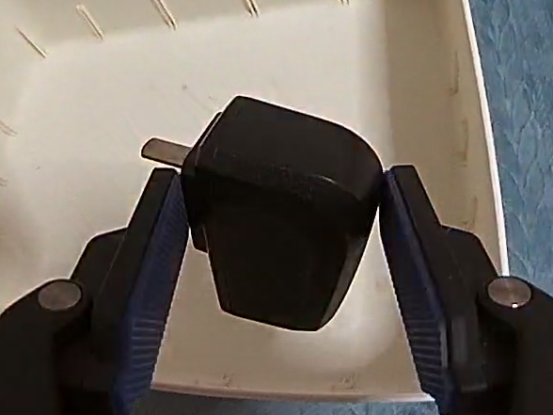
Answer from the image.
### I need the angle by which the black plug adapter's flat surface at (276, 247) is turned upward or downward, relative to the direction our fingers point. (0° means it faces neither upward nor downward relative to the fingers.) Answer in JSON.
{"direction": "down", "degrees": 18}

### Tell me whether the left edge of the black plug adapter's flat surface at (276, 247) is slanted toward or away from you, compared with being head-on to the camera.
Away.

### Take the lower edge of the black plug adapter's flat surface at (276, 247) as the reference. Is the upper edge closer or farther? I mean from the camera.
Closer.

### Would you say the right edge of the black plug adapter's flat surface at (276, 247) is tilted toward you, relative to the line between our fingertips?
Yes.

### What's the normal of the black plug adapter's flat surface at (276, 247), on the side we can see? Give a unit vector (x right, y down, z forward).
x=-0.18, y=0.76, z=-0.63

